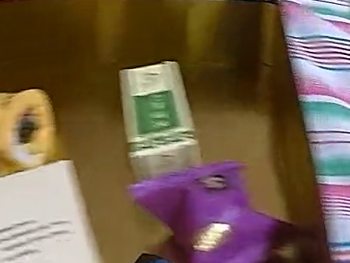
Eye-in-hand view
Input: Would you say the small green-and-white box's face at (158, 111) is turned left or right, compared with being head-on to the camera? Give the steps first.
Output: Normal (right, down, forward): x=-0.13, y=-0.69, z=-0.71
Result: left
